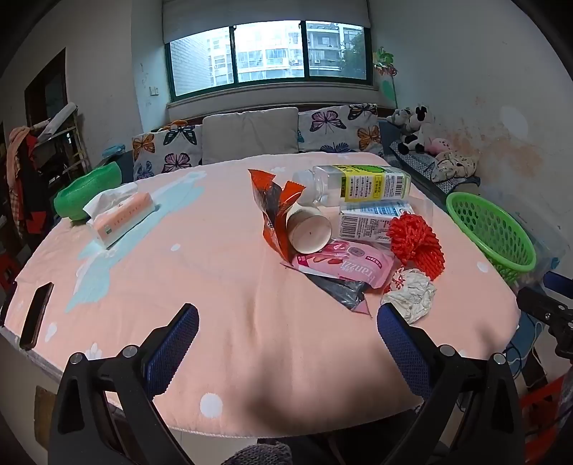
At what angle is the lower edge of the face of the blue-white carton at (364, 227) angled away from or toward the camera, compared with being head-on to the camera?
Away by 32 deg
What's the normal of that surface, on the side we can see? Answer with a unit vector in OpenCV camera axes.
(-0.19, 0.55, -0.81)
